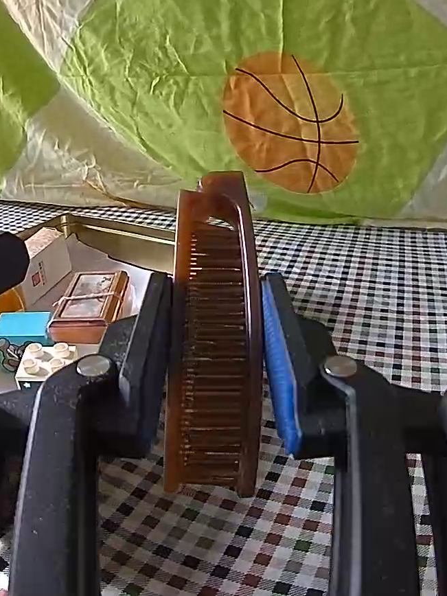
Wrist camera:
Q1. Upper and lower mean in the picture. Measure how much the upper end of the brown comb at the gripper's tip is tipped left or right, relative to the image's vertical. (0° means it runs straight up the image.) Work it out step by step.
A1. Ends: upper (220, 171); lower (210, 495)
Result: 2° right

